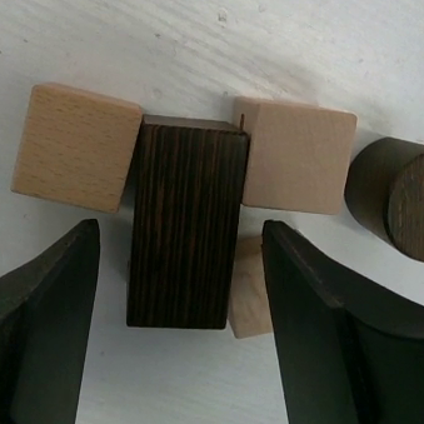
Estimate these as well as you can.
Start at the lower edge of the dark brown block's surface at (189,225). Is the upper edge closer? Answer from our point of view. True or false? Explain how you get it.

Normal (right, down, forward): [0.16, 0.26, -0.95]
Result: True

